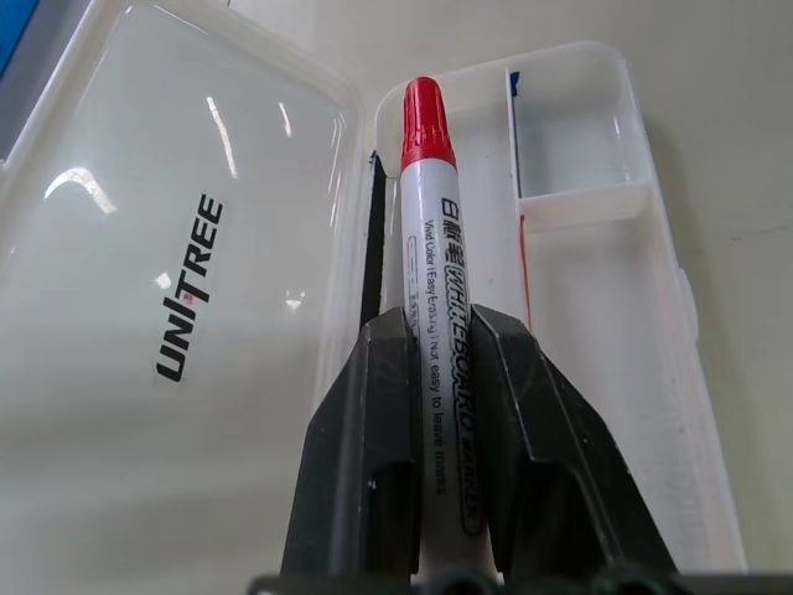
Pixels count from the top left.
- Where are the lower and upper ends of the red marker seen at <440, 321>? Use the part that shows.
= <459, 576> and <421, 77>
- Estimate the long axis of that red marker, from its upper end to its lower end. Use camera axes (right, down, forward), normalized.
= x=0.02, y=0.87, z=-0.50
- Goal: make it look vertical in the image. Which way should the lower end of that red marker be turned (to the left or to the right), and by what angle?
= Turn it 4° left.
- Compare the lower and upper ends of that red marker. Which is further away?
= Upper.
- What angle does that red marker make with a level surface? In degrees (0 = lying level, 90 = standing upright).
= 2°.
